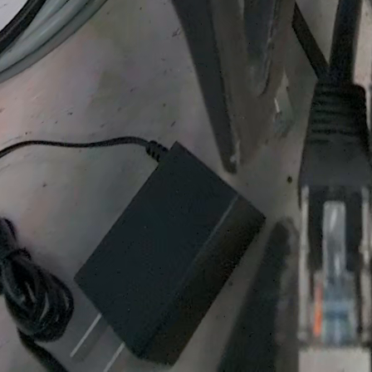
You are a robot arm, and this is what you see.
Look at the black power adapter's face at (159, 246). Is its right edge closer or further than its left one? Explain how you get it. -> Normal (right, down, forward): x=-0.45, y=-0.31, z=-0.84
Result: closer
